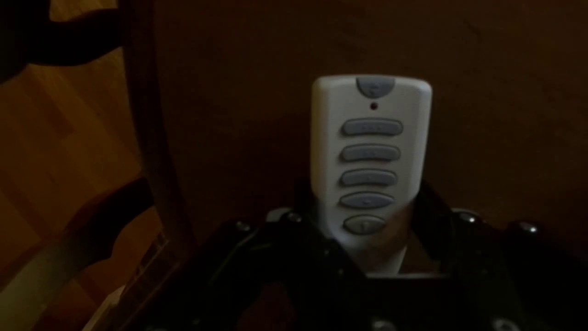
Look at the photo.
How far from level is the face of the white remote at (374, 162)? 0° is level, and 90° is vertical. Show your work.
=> Normal (right, down, forward): x=-0.02, y=0.30, z=-0.95
Up: x=0.02, y=0.33, z=-0.94
Result: 3 degrees
